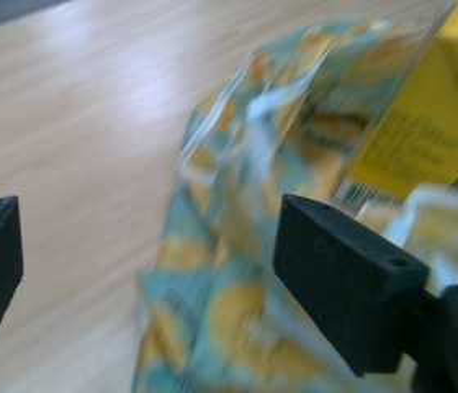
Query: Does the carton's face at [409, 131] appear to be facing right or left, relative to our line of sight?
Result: left
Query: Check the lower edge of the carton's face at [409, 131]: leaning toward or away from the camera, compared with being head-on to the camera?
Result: away from the camera
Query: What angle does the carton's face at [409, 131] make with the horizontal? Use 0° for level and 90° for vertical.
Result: 89 deg
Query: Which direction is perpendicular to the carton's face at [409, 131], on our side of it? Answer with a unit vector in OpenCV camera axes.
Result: (-0.45, 0.63, -0.64)
